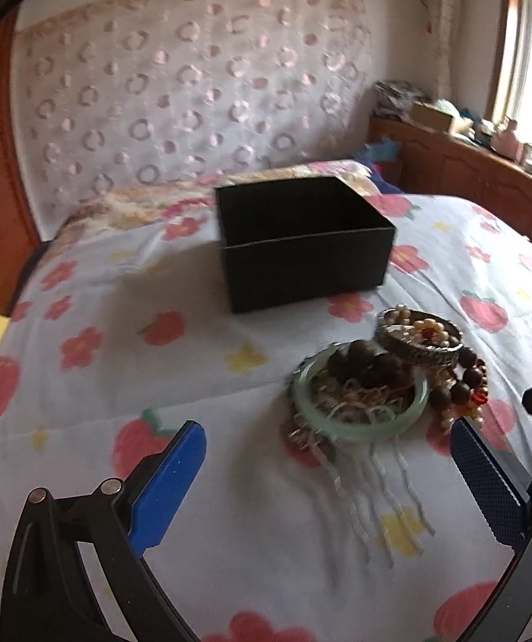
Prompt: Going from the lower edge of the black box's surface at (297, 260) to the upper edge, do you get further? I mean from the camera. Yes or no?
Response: No.

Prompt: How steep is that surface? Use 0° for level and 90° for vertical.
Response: 90°.

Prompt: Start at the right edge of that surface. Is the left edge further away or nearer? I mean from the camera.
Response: Nearer.

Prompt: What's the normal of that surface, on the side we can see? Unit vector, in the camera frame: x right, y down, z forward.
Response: (0.20, 0.68, -0.71)

